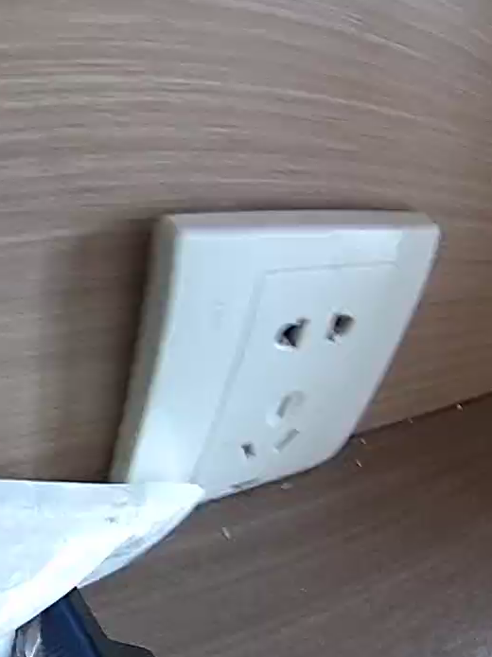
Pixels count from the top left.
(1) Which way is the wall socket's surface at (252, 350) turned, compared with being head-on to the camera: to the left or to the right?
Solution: right
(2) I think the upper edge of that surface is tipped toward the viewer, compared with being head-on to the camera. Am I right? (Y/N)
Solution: Y
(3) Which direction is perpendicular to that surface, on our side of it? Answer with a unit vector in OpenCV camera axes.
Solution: x=0.55, y=0.58, z=-0.60
